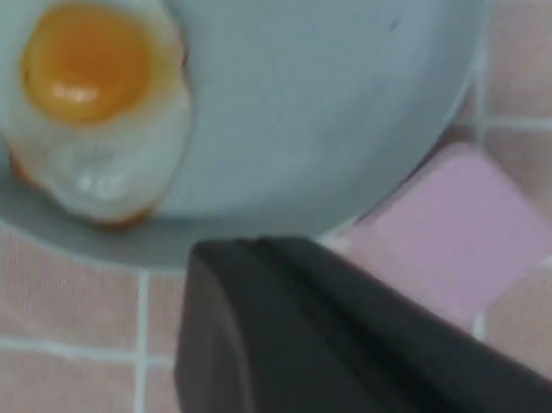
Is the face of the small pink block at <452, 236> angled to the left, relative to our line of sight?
No.
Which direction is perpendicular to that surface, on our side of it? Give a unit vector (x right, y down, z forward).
(0.19, -0.02, -0.98)
